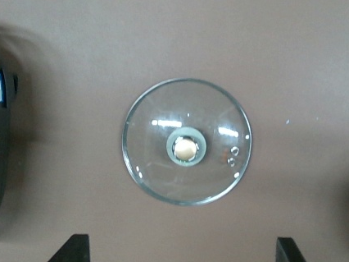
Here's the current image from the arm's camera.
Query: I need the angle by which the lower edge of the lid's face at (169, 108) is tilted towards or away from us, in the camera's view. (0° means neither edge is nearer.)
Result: away by 4 deg
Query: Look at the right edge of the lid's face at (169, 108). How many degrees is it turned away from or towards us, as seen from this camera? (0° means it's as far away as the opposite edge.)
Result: towards by 6 deg
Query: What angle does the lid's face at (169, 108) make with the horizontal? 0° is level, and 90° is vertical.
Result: 0 deg
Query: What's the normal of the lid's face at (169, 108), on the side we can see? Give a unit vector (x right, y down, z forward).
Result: x=-0.08, y=0.14, z=-0.99
